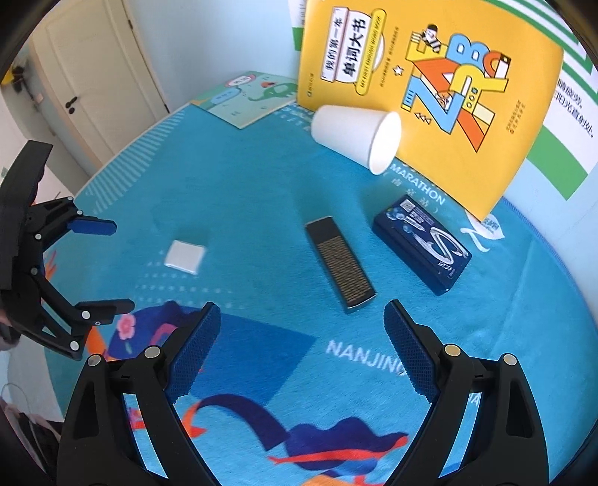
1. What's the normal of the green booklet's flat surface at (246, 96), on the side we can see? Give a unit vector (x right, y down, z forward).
(-0.12, -0.47, -0.88)
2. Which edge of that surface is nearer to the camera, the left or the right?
The right edge
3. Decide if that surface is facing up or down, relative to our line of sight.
Up
